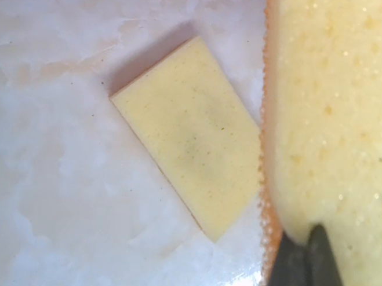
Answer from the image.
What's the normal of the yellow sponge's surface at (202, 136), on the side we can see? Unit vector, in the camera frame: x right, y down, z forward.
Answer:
(0.33, 0.07, -0.94)
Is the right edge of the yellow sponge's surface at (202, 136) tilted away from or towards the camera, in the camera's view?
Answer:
away from the camera
